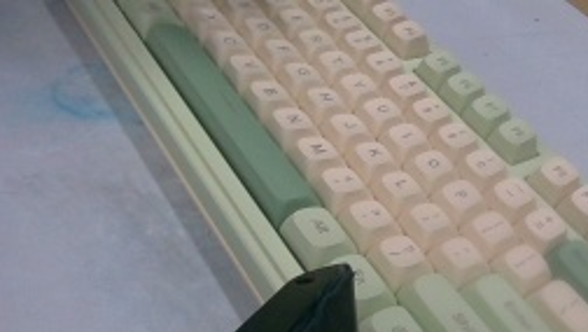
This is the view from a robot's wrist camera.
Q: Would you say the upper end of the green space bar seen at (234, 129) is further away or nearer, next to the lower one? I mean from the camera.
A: Further away
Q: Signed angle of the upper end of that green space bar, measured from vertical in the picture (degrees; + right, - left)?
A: -38
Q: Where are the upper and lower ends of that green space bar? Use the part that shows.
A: (154, 25) and (301, 216)
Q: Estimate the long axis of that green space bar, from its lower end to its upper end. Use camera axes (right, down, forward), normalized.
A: x=-0.44, y=-0.59, z=0.68
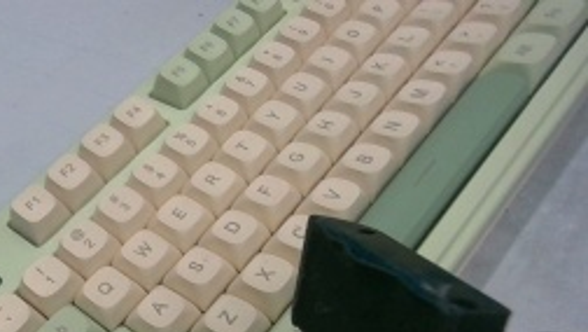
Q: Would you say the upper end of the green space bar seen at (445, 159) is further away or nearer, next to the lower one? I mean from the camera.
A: Further away
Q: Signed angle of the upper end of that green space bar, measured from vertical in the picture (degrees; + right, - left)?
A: 37
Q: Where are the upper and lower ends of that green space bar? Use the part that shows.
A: (513, 69) and (388, 235)
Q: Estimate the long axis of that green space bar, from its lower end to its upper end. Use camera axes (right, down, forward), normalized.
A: x=0.49, y=-0.59, z=0.64
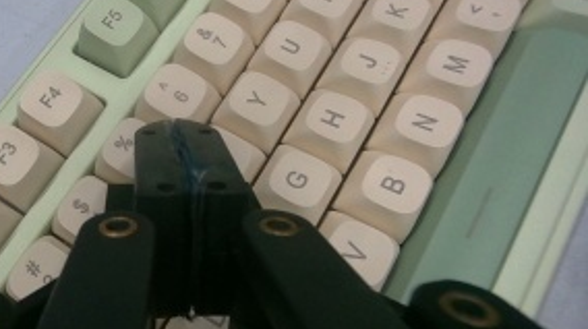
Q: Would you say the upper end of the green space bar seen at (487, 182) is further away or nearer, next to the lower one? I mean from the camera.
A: Further away
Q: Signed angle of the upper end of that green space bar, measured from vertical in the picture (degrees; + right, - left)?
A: 29
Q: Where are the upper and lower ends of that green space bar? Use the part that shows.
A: (572, 31) and (416, 309)
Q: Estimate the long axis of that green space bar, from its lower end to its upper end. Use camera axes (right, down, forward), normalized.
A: x=0.49, y=-0.76, z=0.42
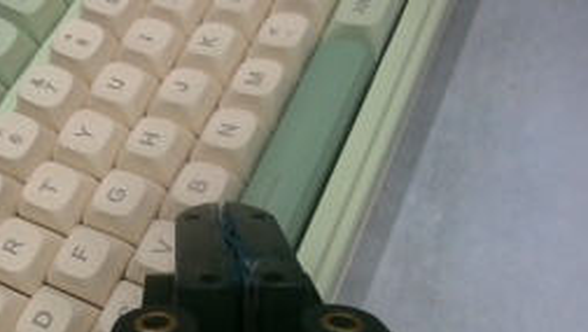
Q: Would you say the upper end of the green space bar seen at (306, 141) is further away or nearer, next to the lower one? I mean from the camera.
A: Further away
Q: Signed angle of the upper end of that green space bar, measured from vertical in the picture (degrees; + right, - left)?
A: 25
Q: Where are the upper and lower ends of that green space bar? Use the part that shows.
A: (353, 39) and (265, 231)
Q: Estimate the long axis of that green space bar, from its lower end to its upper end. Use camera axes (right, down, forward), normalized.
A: x=0.34, y=-0.76, z=0.55
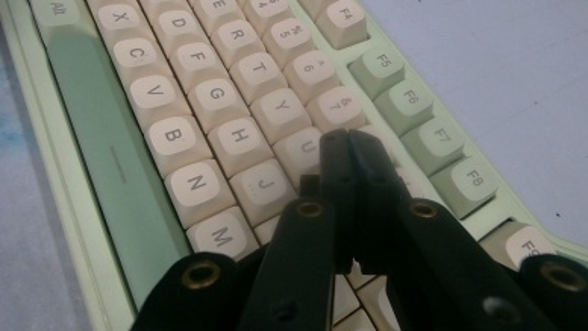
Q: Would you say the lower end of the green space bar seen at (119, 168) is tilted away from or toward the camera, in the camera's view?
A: Toward the camera
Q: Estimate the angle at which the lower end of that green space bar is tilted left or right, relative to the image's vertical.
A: Right by 21 degrees
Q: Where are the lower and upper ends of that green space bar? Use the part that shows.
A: (167, 291) and (67, 33)
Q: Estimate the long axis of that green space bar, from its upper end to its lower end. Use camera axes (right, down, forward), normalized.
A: x=0.48, y=0.82, z=-0.31
